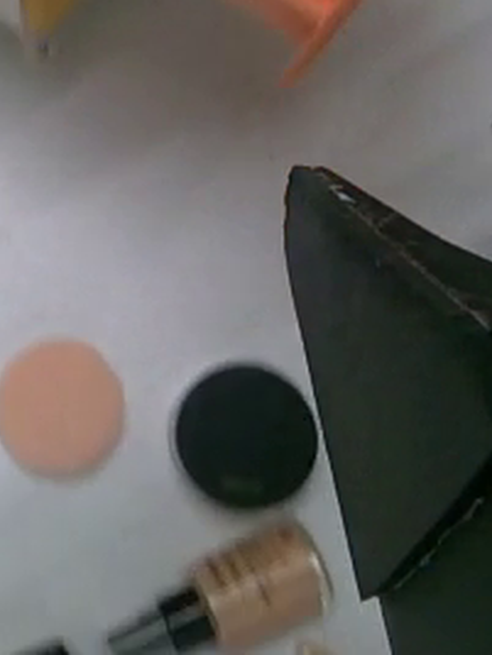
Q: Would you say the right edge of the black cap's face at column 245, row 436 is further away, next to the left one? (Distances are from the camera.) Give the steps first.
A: Normal (right, down, forward): x=0.21, y=-0.15, z=-0.97
Result: Yep.
